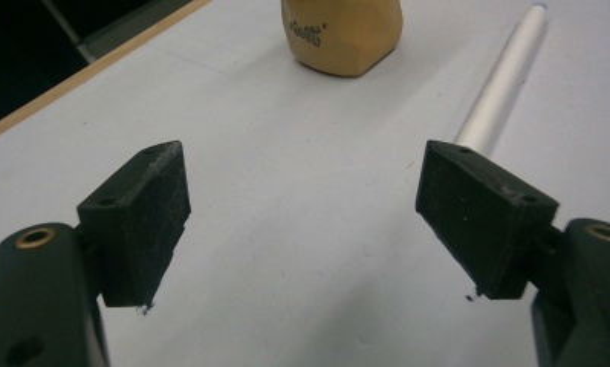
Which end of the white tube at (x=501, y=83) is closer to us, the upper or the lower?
the lower end

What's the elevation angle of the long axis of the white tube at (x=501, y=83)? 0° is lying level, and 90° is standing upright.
1°

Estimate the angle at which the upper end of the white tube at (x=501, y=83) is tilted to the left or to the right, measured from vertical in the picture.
to the right by 27°

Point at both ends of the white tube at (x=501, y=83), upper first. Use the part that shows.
(x=542, y=3) and (x=468, y=148)

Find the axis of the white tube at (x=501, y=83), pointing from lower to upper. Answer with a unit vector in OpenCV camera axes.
x=0.54, y=-0.72, z=0.43

